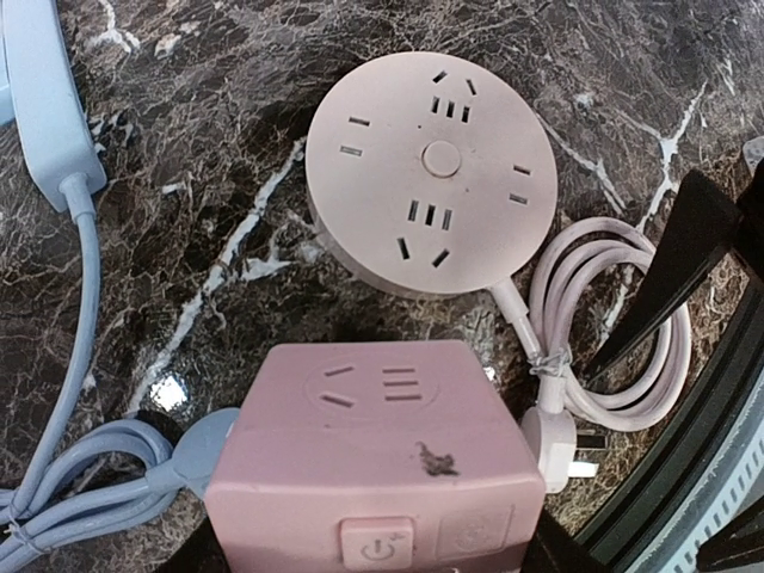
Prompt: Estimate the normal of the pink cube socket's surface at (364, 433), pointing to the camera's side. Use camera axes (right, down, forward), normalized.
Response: (0.00, -0.96, -0.29)

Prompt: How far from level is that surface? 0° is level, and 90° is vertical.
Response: 68°

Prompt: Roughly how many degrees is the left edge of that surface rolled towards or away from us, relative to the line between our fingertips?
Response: 1° towards us

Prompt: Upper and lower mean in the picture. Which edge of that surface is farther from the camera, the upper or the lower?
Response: The upper edge

